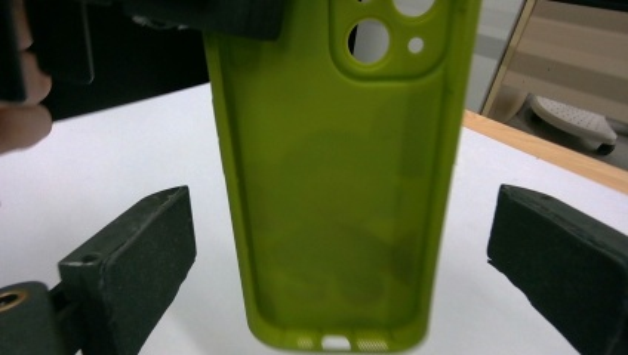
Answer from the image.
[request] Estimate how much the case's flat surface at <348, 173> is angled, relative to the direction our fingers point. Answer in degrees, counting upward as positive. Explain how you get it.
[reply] Normal (right, down, forward): x=-0.06, y=0.39, z=-0.92
Fingers: x=-0.01, y=-0.31, z=0.95
Result: -5
